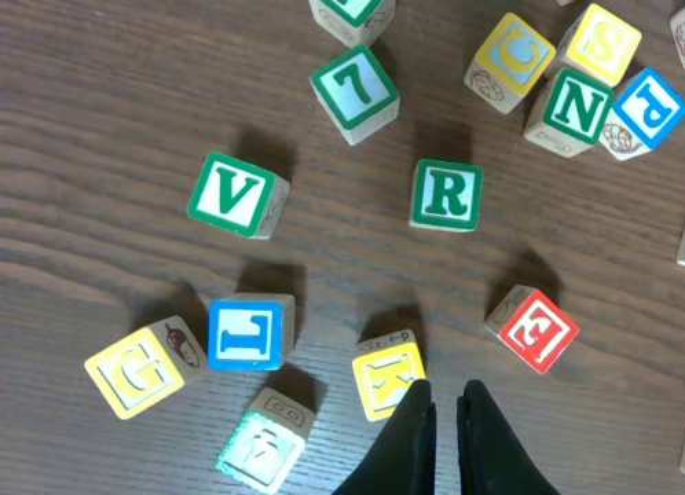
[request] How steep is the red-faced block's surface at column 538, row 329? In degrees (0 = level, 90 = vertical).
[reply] 0°.
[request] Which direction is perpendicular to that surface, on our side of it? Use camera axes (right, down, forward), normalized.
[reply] x=-0.10, y=0.01, z=-1.00
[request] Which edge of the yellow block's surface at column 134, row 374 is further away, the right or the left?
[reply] Left.
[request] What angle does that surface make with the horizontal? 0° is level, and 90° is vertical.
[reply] 0°.
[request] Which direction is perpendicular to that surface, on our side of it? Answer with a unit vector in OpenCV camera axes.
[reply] x=-0.09, y=0.01, z=-1.00
